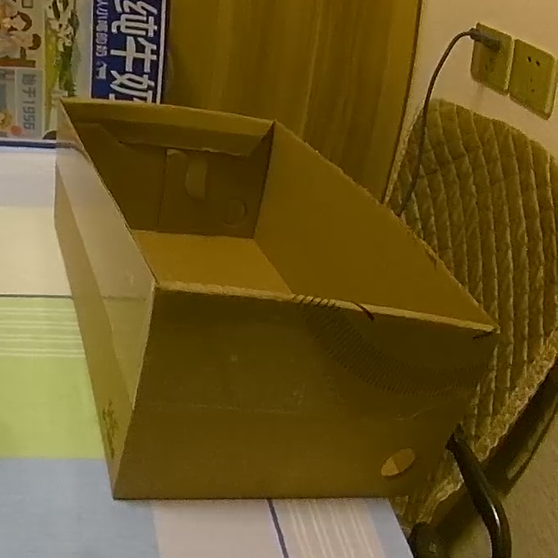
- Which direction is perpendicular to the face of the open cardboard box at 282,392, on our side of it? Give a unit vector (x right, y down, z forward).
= x=0.37, y=0.49, z=-0.79
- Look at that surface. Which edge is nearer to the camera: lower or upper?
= upper
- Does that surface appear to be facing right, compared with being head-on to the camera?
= yes
